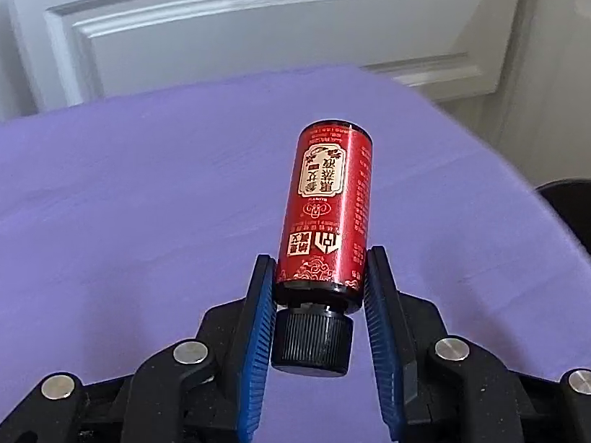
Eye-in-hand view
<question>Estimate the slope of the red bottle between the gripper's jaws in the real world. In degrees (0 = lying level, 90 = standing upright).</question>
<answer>24 degrees</answer>
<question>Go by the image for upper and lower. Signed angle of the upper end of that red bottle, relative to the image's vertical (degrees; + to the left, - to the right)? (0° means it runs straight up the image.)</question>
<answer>-5</answer>
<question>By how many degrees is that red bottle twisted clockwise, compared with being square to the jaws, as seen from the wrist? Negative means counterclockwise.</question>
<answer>7</answer>
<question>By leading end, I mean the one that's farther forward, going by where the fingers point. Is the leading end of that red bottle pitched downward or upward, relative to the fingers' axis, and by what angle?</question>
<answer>upward by 47 degrees</answer>
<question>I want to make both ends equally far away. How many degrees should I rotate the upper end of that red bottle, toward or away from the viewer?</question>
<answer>turn it toward the viewer by 17 degrees</answer>
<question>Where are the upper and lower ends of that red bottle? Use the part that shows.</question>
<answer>(x=333, y=120) and (x=311, y=374)</answer>
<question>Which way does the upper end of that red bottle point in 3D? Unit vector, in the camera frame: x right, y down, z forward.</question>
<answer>[0.10, -0.94, 0.32]</answer>
